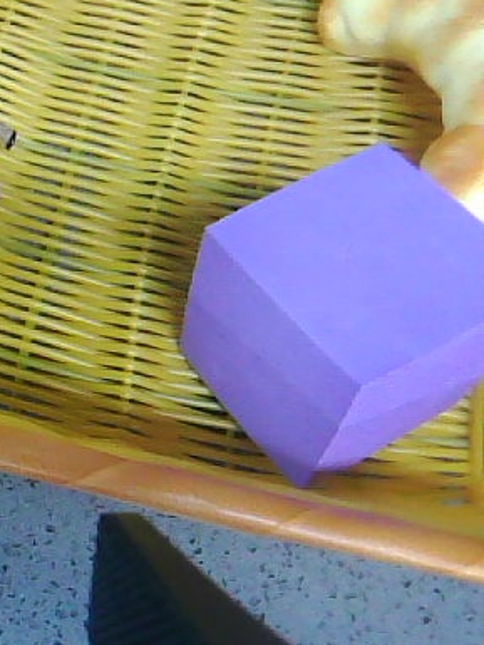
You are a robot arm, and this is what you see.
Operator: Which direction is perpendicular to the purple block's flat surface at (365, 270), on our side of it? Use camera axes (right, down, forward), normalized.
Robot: x=0.17, y=-0.58, z=-0.80
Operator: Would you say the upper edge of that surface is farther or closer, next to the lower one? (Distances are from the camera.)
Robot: farther
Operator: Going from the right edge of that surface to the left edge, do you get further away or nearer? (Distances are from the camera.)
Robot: nearer
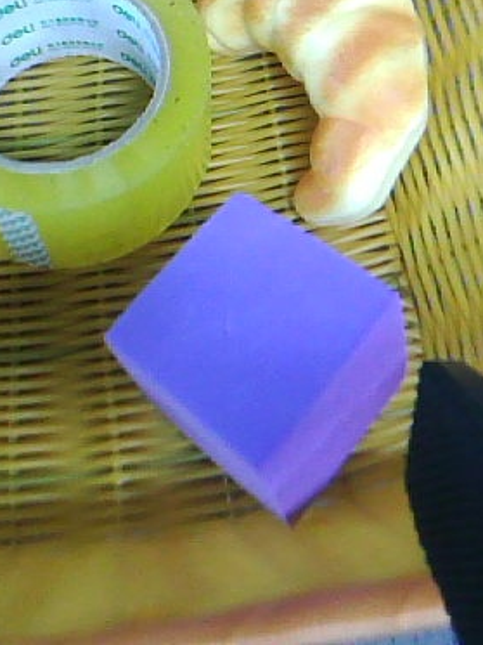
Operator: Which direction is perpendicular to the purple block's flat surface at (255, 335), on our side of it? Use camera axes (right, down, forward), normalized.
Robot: x=-0.17, y=-0.42, z=-0.89
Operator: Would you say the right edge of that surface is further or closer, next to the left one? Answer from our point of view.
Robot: closer
